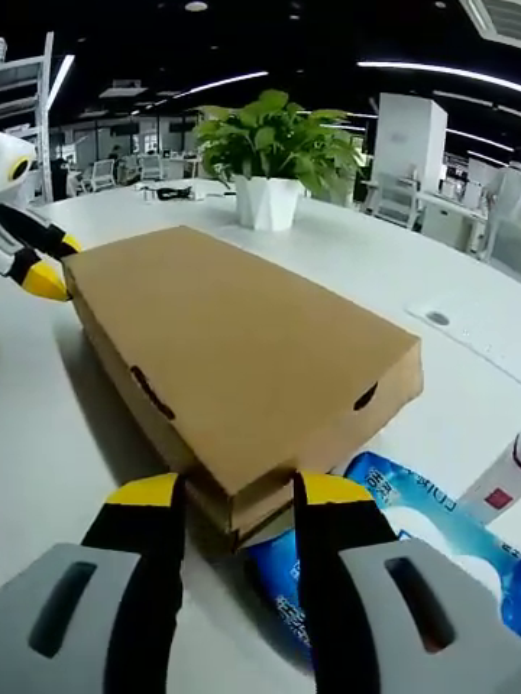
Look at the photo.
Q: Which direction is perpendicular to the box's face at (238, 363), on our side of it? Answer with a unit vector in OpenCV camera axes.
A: [0.05, -0.79, -0.61]
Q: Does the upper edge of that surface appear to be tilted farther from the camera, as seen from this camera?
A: Yes
